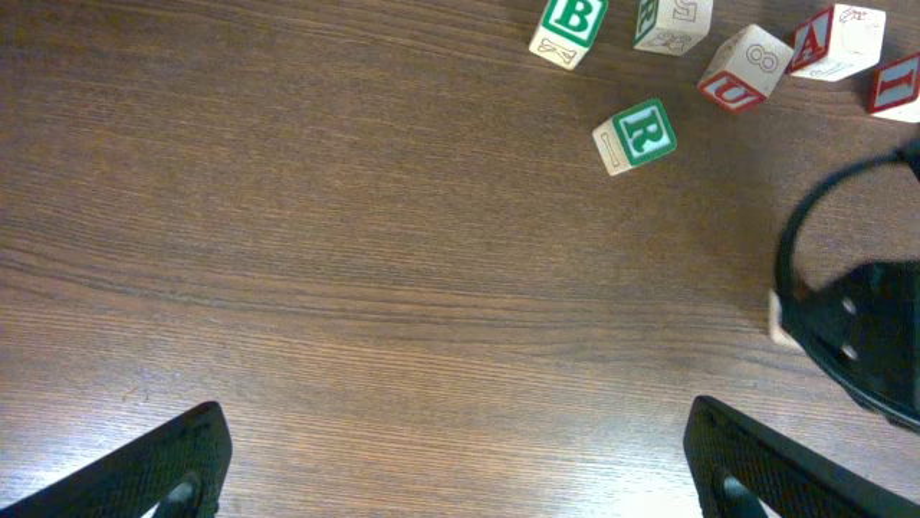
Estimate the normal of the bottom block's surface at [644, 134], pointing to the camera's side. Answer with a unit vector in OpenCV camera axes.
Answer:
[0.07, 0.03, -1.00]
